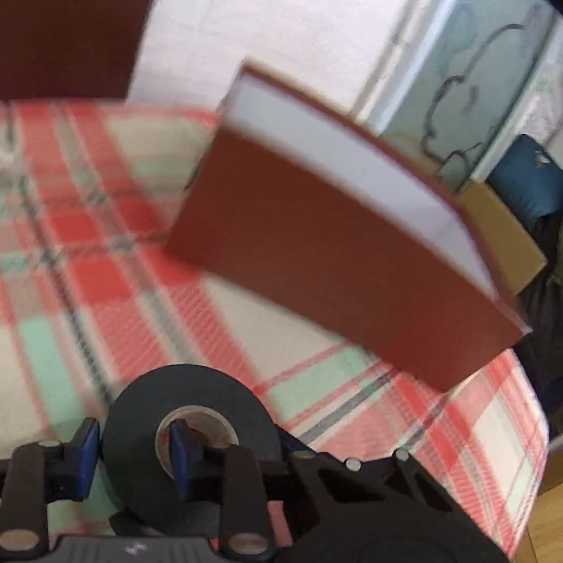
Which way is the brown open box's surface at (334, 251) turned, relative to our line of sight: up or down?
down

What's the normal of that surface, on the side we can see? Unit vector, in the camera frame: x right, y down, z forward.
(-0.05, 0.66, -0.75)

